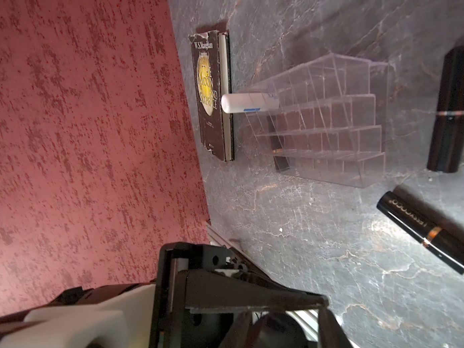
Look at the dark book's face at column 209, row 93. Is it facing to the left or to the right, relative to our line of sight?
left
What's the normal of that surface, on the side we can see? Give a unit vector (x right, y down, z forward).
[-0.91, 0.20, -0.37]
